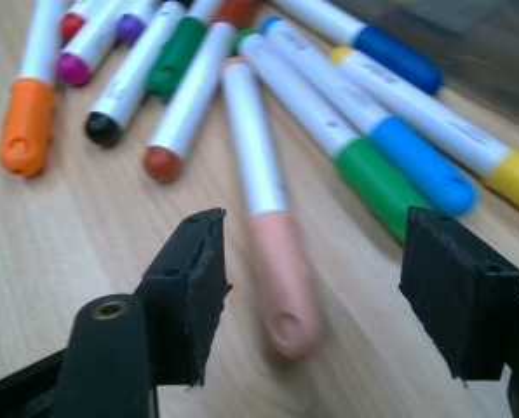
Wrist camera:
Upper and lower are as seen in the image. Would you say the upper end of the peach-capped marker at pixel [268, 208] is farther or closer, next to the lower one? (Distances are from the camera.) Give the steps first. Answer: Ends: upper [234, 57]; lower [302, 357]
Axis, lower to upper (right, down, forward): (-0.18, -0.86, 0.48)
Result: Farther
